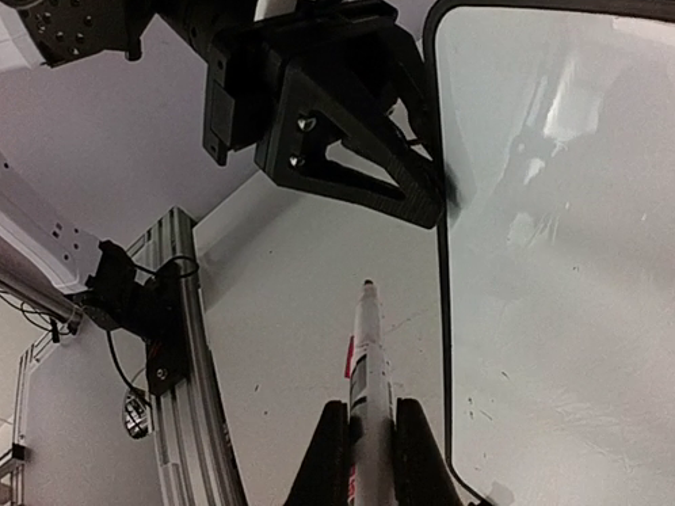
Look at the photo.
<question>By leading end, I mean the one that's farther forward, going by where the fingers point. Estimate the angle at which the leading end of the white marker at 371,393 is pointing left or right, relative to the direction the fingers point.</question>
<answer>1° left</answer>
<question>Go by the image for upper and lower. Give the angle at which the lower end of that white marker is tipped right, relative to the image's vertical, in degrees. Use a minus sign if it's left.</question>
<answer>1</answer>
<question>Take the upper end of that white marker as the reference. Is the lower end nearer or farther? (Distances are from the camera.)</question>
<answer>nearer</answer>
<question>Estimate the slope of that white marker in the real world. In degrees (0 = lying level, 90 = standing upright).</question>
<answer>24°</answer>
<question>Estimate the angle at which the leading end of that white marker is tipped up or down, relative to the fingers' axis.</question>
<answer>6° down</answer>
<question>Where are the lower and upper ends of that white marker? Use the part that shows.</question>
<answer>373,505 and 369,281</answer>
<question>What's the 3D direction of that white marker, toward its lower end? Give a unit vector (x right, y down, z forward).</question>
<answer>(-0.05, 0.48, -0.87)</answer>
